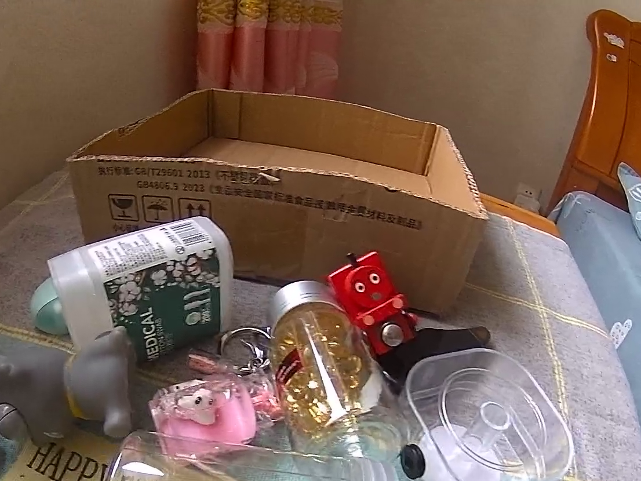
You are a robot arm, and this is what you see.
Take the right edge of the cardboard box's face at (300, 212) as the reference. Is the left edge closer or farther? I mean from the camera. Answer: Farther.
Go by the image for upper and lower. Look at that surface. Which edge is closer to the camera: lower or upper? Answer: Upper.
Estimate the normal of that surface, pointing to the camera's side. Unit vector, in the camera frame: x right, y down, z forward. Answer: (-0.13, 0.48, -0.87)
